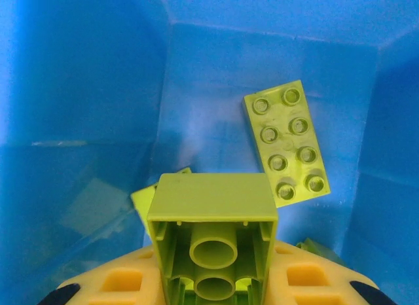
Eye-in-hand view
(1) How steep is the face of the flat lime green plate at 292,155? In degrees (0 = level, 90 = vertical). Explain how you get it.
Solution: Normal (right, down, forward): (-0.12, 0.03, -0.99)
Up: (-0.06, 0.07, -1.00)
Result: 4 deg
